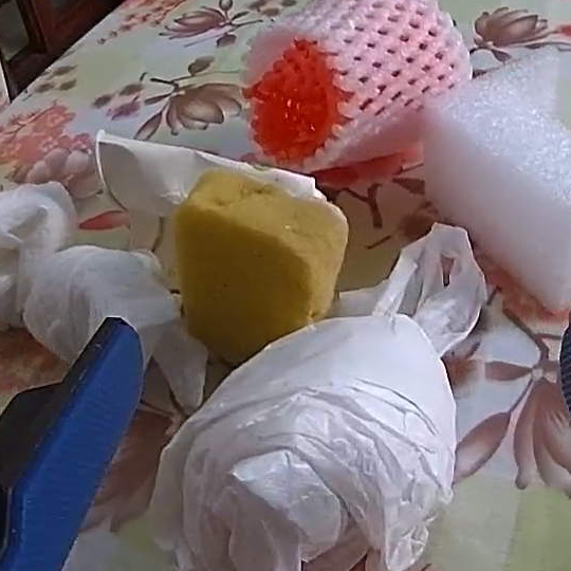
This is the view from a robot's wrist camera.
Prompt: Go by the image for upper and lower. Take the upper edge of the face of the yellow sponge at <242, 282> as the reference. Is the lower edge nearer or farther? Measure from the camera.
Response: Farther.

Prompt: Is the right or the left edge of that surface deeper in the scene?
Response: Left.

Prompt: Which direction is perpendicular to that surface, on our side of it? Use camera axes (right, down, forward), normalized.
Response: (-0.45, 0.56, -0.70)

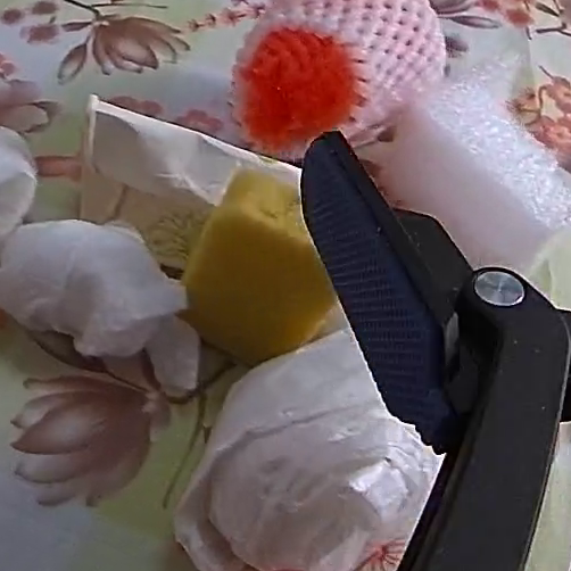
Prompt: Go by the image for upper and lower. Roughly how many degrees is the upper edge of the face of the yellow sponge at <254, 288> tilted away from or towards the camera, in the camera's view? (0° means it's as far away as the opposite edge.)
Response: Towards by 42 degrees.

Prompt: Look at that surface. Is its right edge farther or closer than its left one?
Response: Closer.

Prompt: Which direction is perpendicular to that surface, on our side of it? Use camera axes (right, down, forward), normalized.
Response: (-0.25, 0.65, -0.72)

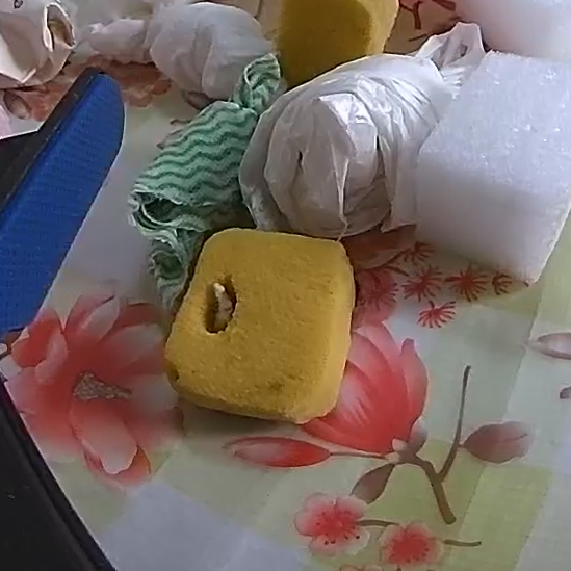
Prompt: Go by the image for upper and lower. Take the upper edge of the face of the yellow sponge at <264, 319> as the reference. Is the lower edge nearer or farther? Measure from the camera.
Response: Nearer.

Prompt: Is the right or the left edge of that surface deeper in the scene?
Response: Left.

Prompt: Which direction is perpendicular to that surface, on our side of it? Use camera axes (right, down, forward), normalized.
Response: (-0.17, -0.45, -0.88)

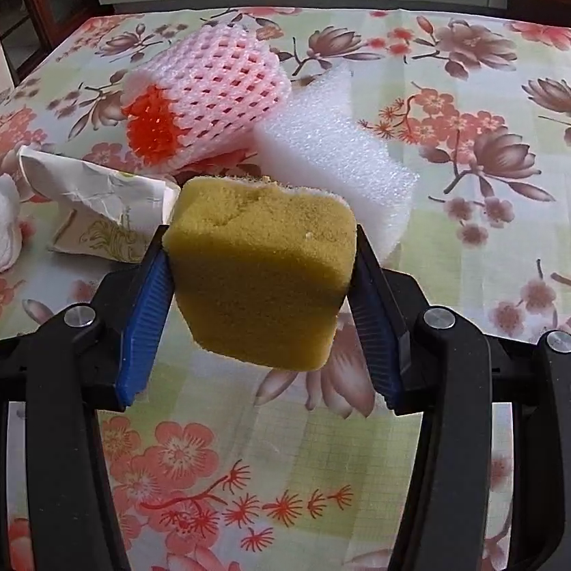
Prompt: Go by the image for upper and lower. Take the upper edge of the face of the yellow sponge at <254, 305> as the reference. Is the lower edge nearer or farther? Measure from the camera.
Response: Farther.

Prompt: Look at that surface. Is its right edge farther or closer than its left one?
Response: Closer.

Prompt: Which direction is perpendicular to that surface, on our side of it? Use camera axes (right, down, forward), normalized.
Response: (-0.19, 0.80, -0.57)

